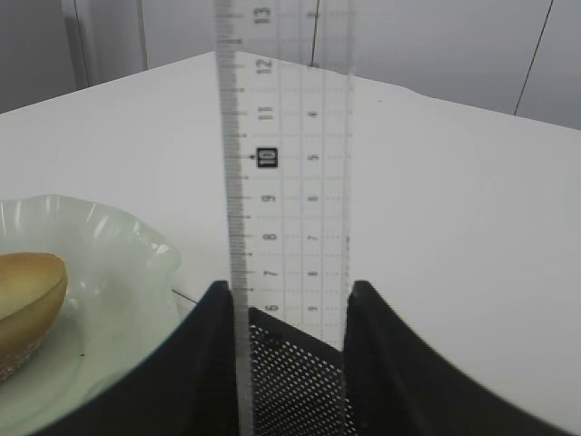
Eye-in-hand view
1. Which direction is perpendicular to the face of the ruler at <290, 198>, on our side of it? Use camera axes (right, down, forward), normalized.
(-0.03, 0.30, -0.95)
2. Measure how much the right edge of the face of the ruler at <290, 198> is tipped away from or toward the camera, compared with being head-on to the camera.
2 degrees toward the camera
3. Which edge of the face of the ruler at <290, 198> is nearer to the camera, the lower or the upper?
the upper edge
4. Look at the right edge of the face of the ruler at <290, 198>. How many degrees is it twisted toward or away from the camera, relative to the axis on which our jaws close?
3 degrees toward the camera
